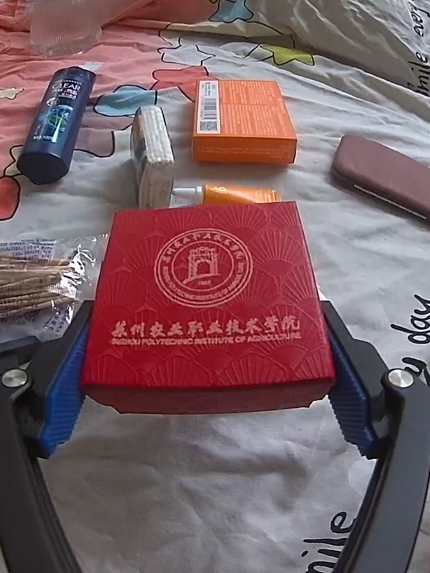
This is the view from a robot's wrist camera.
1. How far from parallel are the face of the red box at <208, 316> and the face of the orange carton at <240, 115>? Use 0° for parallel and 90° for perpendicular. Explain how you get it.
Normal (right, down, forward): x=-0.07, y=-0.54, z=-0.84
Other normal: x=0.03, y=-0.52, z=-0.85
Result: 5 deg
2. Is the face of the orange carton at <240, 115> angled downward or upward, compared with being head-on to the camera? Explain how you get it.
Normal (right, down, forward): x=0.03, y=-0.52, z=-0.85
Result: upward
